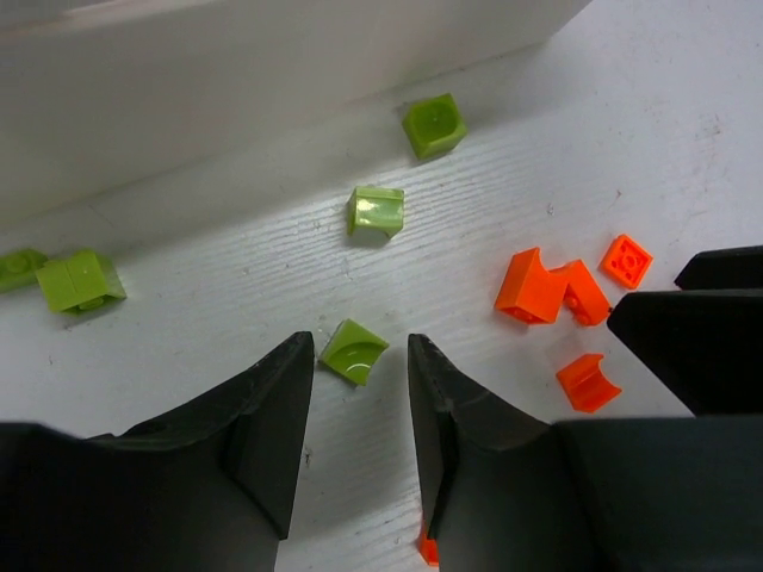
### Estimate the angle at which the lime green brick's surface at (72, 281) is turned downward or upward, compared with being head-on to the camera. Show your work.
Normal (right, down, forward): x=0.21, y=-0.10, z=-0.97
Result: up by 6°

